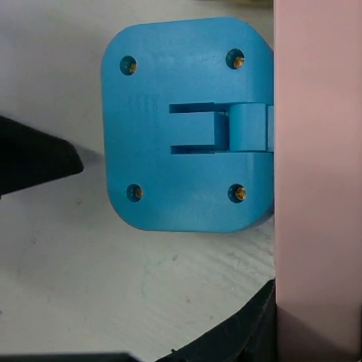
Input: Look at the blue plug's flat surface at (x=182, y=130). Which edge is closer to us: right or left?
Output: the right edge
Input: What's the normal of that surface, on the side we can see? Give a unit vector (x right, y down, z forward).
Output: (-0.51, -0.03, -0.86)
